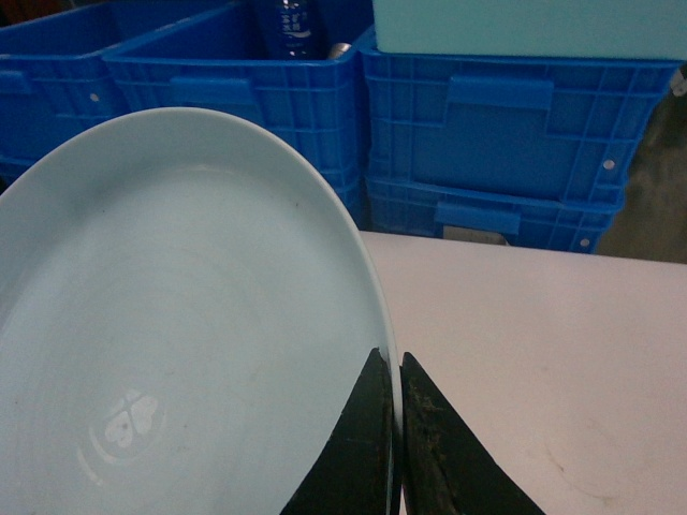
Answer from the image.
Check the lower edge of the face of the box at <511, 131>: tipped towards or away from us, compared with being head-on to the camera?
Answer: away
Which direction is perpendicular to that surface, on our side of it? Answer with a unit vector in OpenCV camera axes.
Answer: [-0.30, 0.65, -0.70]
